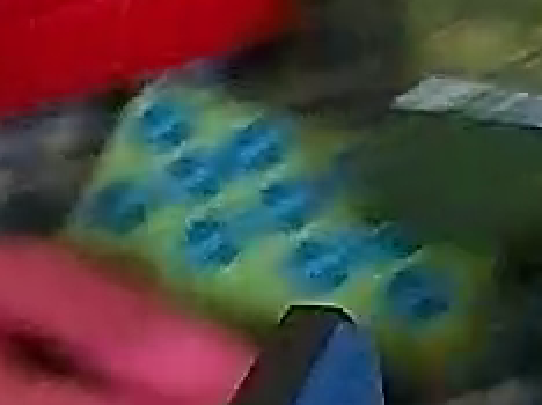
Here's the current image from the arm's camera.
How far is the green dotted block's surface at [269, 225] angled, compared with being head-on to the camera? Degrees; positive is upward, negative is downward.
33
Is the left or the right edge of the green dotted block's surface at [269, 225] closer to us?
The right edge
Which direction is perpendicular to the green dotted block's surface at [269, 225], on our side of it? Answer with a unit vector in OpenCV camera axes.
x=-0.16, y=-0.55, z=-0.82
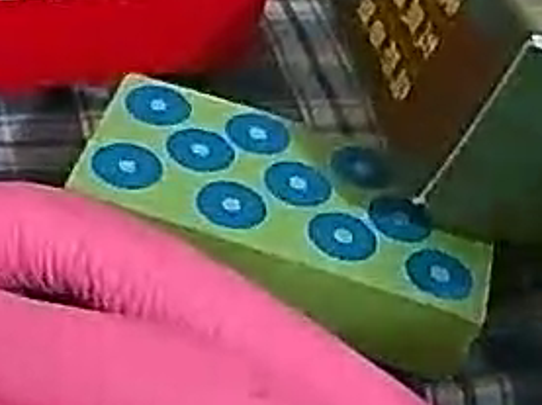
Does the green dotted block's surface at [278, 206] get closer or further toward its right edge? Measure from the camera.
Further
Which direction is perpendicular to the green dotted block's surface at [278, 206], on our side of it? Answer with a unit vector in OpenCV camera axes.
x=0.20, y=-0.72, z=-0.67
